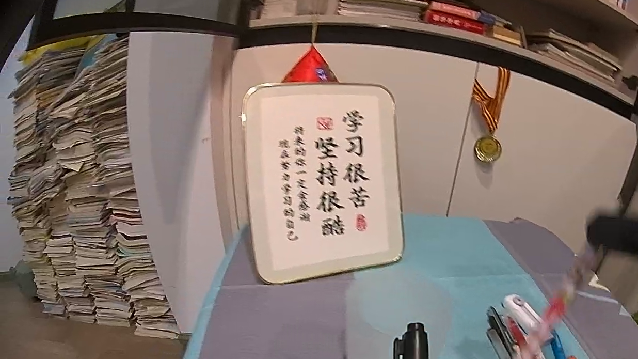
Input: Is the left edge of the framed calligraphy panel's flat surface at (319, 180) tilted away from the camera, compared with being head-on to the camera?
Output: no
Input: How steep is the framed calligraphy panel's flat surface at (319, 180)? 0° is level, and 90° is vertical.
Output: 65°
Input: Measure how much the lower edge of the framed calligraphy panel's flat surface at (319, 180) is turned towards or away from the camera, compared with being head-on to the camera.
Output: 7° towards
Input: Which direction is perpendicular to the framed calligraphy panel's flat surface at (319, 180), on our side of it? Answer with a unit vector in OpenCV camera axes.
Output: [0.21, -0.13, -0.97]
